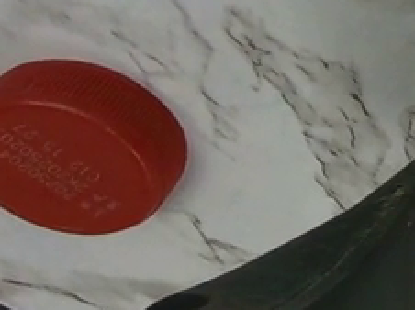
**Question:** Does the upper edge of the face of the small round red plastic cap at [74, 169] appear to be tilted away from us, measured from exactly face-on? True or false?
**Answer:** False

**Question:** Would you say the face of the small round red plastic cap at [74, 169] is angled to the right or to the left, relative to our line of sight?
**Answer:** Left

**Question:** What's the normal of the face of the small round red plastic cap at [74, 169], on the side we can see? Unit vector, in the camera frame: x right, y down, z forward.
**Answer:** x=-0.34, y=0.59, z=-0.73

